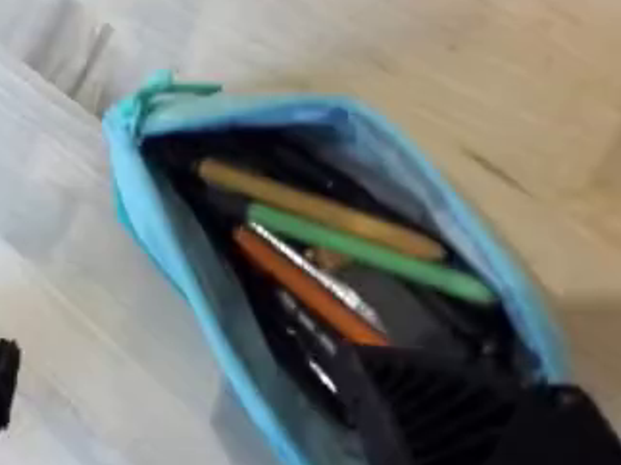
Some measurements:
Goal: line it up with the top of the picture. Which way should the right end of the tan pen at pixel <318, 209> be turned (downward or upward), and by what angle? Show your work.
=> Ends: right <444, 254>; left <198, 166>
Result: Turn it 20° upward
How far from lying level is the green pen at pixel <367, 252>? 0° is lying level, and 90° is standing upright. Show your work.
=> Ends: left <248, 210>; right <496, 298>
Axis, right to left (right, down, forward): [-0.92, -0.34, 0.19]
Up: [-0.21, -0.13, -0.97]
Result: 3°
